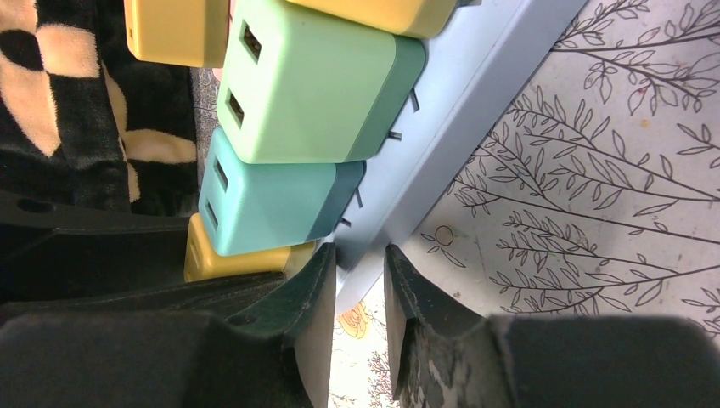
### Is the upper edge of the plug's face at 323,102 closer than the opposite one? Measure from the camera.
Yes

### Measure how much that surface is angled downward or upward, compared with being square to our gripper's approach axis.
5 deg down

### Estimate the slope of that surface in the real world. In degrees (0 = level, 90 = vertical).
87 deg

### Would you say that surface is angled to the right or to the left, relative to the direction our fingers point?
Right

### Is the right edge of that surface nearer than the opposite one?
No

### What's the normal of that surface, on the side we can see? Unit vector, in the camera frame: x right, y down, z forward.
[0.49, 0.70, -0.52]

